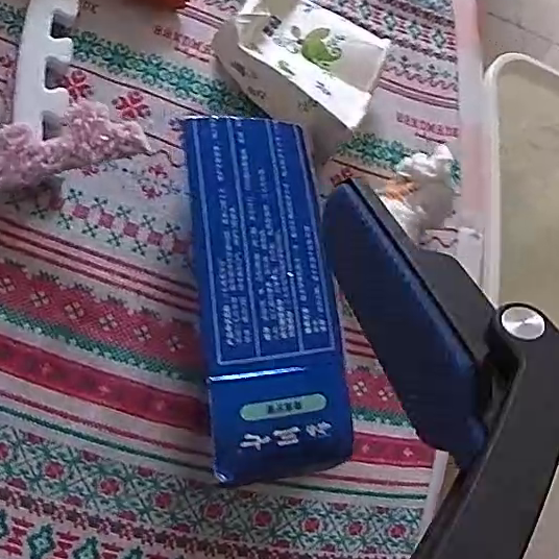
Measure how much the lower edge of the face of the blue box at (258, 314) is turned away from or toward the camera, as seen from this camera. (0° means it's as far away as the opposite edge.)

12° toward

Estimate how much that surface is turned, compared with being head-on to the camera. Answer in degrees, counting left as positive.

-17

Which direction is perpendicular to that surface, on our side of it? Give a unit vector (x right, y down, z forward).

(0.32, -0.25, -0.92)

